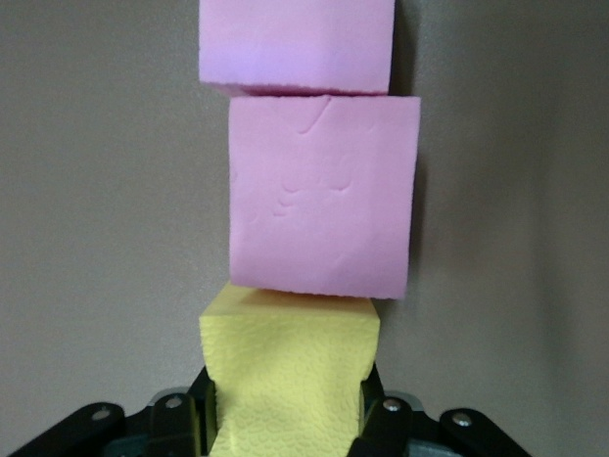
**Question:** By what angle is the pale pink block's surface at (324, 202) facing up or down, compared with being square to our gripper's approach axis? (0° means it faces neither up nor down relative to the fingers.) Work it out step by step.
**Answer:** Normal (right, down, forward): [-0.13, 0.13, -0.98]
Fingers: [0.03, -0.06, 1.00]
Result: Down by 4 degrees.

